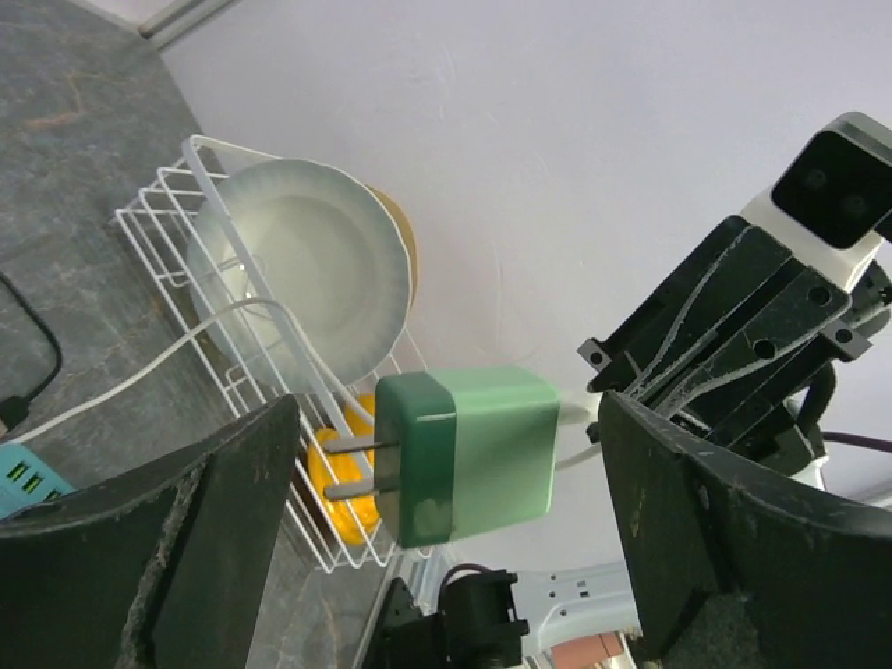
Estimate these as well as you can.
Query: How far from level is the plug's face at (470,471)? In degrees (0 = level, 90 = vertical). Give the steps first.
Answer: Normal (right, down, forward): (0.32, 0.23, -0.92)
Up: (0.88, -0.43, -0.20)
Result: 68 degrees
